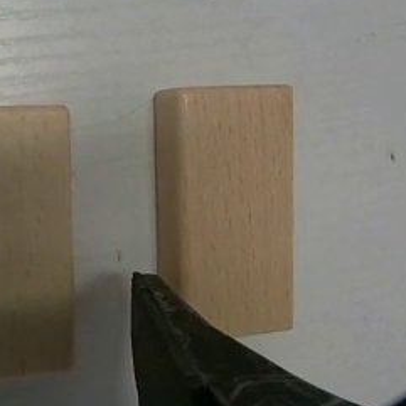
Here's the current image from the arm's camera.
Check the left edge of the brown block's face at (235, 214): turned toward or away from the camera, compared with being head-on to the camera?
toward the camera
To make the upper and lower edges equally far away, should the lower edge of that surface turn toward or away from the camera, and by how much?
turn it toward the camera by 8°
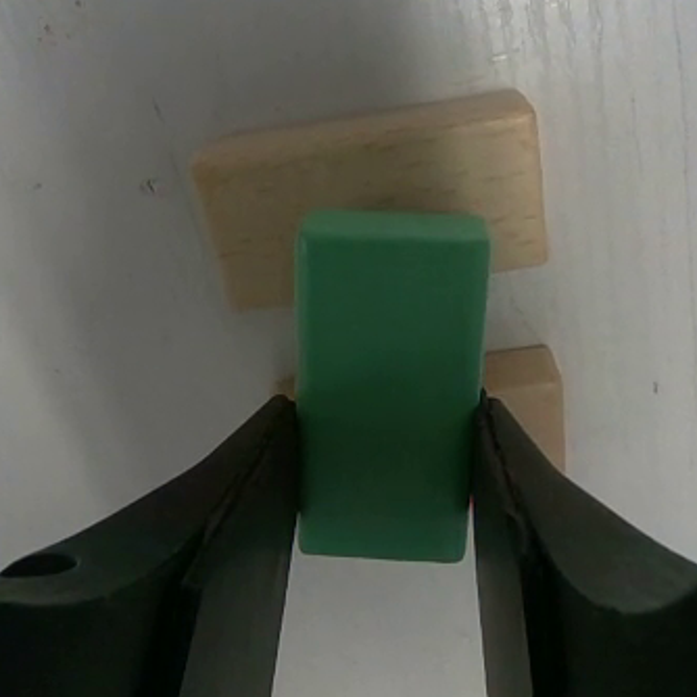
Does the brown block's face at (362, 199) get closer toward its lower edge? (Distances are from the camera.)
nope
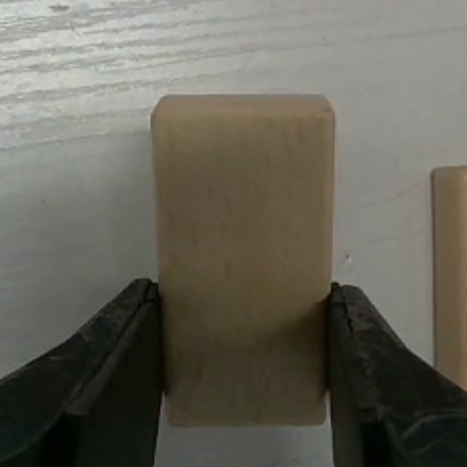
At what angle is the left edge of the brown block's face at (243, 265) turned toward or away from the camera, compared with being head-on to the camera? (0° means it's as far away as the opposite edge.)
0°
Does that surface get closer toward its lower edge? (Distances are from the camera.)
nope
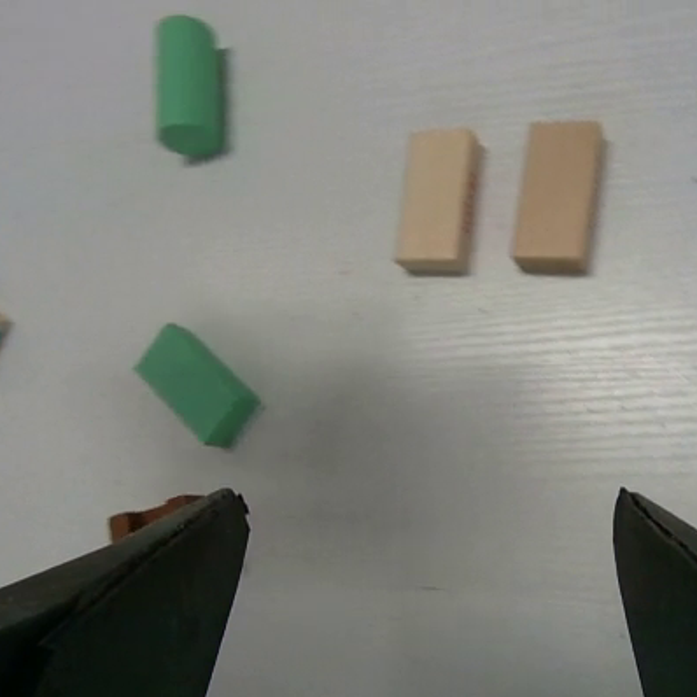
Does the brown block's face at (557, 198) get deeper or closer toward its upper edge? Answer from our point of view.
deeper
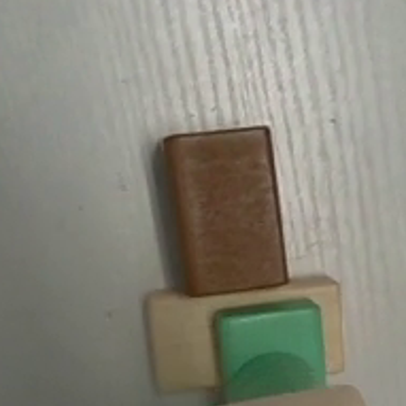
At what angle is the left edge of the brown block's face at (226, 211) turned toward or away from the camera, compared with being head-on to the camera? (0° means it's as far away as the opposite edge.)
toward the camera by 4°
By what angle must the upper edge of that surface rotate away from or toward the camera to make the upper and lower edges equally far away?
turn it away from the camera by 5°
